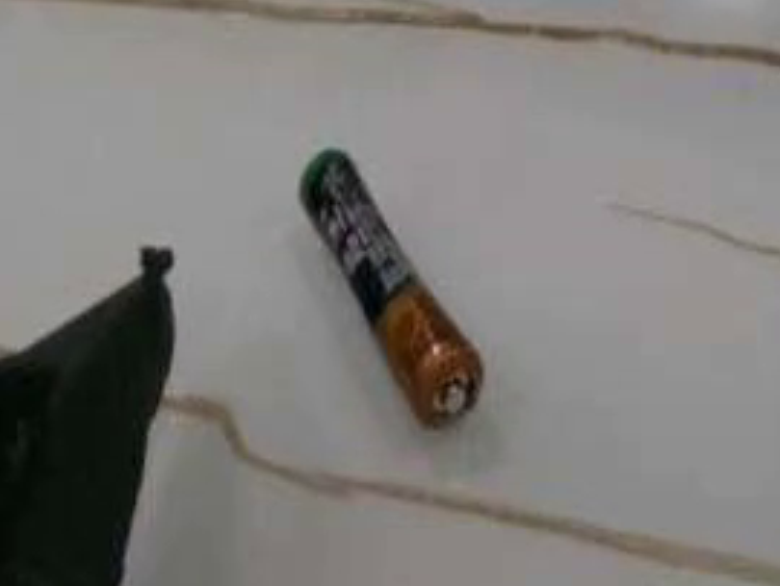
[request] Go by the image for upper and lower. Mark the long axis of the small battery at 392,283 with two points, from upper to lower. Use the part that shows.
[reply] 316,155 and 468,410
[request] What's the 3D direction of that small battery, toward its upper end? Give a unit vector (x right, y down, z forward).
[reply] (-0.45, -0.58, 0.68)
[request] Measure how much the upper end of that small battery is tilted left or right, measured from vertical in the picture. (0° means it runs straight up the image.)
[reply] 31 degrees left
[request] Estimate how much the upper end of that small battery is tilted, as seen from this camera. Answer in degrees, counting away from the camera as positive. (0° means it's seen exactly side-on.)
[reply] 44
